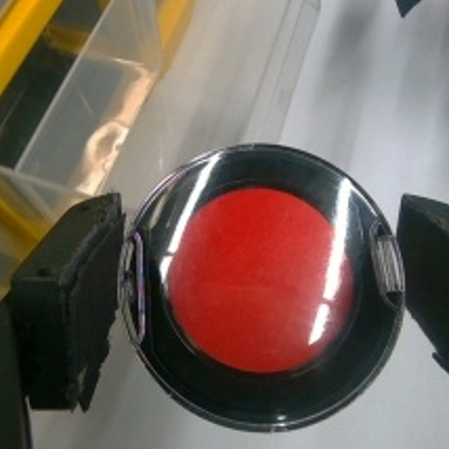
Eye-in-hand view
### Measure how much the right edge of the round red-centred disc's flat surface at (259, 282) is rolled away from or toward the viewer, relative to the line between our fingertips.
1° away

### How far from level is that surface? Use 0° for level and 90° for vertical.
8°

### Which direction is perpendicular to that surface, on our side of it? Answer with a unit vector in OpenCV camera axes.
(0.02, -0.23, -0.97)

